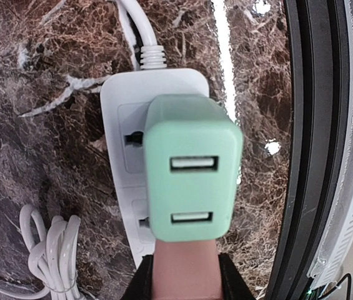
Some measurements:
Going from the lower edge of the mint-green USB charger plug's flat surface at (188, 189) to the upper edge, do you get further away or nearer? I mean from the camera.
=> Nearer
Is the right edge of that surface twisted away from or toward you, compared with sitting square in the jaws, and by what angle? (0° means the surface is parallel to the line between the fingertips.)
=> Away from me by 6 deg
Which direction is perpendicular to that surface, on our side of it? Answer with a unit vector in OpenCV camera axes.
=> x=0.06, y=0.37, z=-0.93
